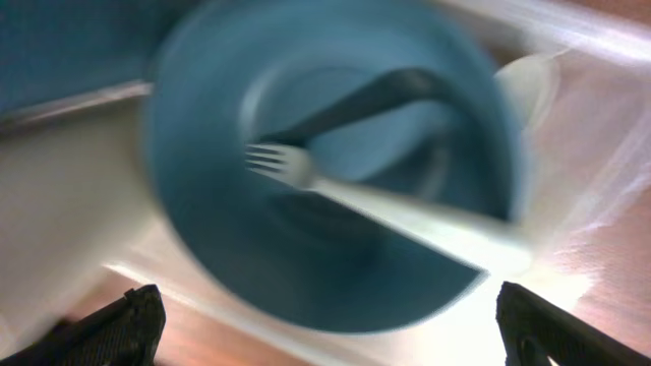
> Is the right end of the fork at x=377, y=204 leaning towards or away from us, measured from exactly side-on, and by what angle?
37 degrees towards.
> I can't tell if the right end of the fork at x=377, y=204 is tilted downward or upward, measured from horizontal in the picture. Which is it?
Down.
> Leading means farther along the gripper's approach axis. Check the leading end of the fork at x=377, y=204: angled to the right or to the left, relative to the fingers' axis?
Left.
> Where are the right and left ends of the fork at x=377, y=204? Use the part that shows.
x=528, y=267 and x=247, y=149
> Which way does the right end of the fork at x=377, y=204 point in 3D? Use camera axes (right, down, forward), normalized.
(0.71, 0.30, -0.64)
